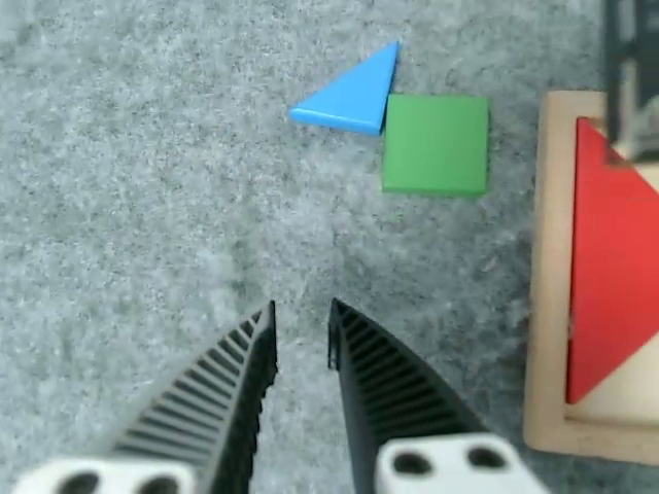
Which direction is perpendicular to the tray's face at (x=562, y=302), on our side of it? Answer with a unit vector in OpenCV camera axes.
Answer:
(-0.05, -0.09, -1.00)
